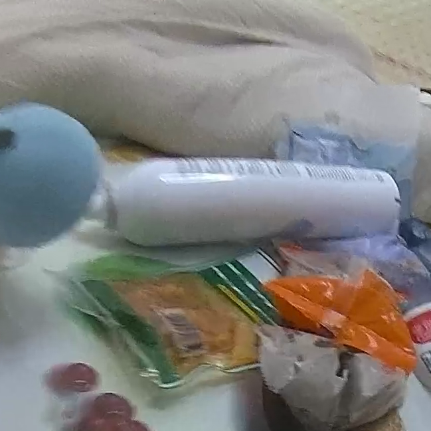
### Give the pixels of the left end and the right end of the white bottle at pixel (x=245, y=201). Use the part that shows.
(x=91, y=210) and (x=400, y=206)

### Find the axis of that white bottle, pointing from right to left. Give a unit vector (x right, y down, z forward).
[-0.95, 0.02, -0.31]

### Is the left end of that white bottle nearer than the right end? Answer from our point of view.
Yes

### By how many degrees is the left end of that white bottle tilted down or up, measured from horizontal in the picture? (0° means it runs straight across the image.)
1° down

